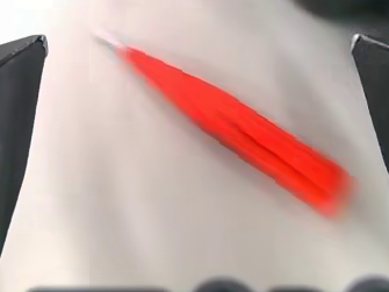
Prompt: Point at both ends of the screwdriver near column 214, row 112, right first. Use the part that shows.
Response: column 344, row 200 and column 97, row 33

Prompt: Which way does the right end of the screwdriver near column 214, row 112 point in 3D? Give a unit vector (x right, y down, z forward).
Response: (0.76, 0.55, -0.35)

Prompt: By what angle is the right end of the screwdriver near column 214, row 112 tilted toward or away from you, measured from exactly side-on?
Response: Toward by 23°.

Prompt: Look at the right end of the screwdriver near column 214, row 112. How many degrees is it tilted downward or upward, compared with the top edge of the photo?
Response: Down by 34°.

